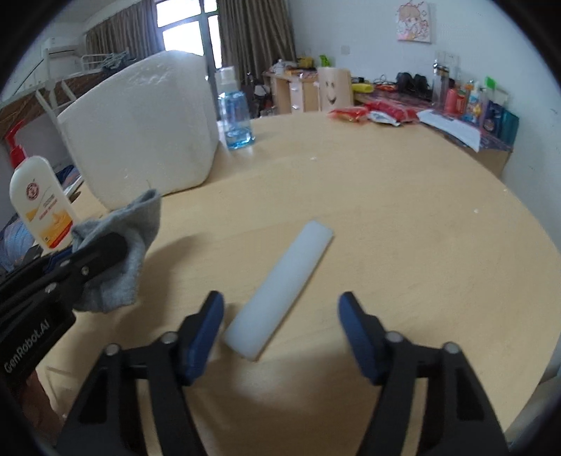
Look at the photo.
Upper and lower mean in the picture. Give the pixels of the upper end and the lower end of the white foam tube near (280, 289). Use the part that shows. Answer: (322, 224) and (236, 352)
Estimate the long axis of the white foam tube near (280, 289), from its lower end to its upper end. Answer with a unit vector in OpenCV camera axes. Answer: (0.51, -0.62, 0.60)
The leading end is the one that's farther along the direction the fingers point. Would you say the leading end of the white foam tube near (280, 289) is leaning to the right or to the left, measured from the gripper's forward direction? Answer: Right
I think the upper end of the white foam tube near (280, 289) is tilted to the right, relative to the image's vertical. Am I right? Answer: Yes
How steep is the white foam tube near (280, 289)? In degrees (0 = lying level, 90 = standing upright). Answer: 1°
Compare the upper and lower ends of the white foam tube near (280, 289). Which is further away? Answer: Upper
